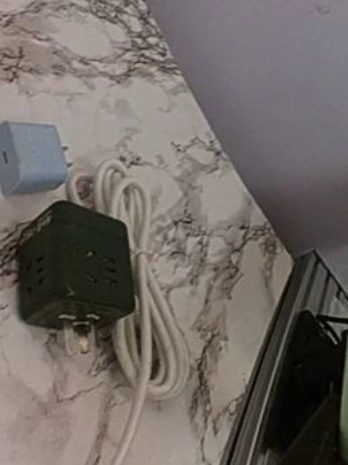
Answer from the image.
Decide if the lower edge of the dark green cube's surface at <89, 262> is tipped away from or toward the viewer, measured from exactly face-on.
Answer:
Toward the viewer
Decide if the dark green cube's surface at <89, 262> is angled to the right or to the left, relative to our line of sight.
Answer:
To the right
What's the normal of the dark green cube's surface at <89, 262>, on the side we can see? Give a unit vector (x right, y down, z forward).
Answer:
[0.67, -0.37, -0.65]
